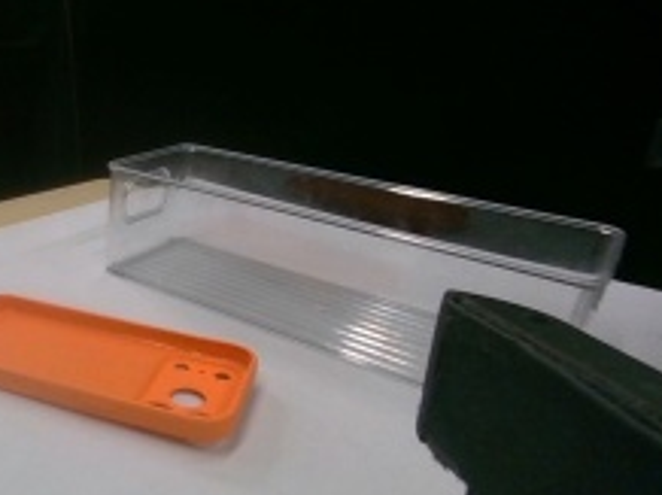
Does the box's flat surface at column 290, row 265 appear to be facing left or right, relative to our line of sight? Left
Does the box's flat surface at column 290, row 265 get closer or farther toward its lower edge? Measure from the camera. Farther
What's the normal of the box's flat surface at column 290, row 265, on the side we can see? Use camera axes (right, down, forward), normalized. (-0.33, 0.32, -0.89)
